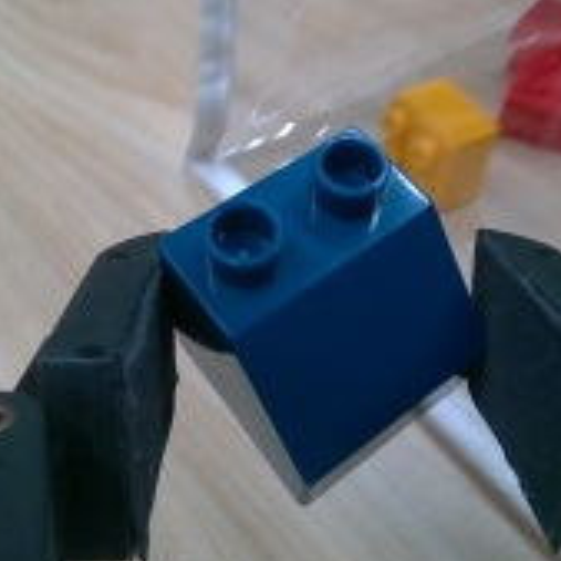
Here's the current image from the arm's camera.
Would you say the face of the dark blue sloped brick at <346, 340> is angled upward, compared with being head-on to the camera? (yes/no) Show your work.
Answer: Normal (right, down, forward): (0.38, 0.19, -0.91)
Result: No.
